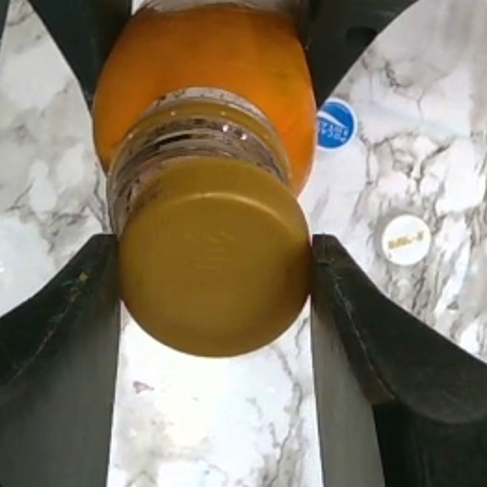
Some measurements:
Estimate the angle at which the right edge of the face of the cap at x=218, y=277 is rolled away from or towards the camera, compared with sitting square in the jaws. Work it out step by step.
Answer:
Normal (right, down, forward): x=0.00, y=0.51, z=-0.86
Line between the fingertips: x=1.00, y=-0.01, z=-0.01
Result: 0 degrees
